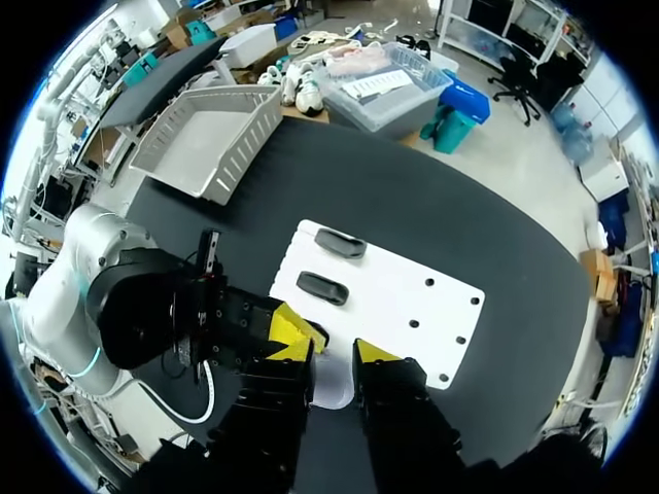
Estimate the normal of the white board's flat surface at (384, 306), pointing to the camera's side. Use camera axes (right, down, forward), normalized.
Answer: x=-0.11, y=-0.21, z=-0.97
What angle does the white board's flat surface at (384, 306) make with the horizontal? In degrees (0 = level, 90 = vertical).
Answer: 0°.
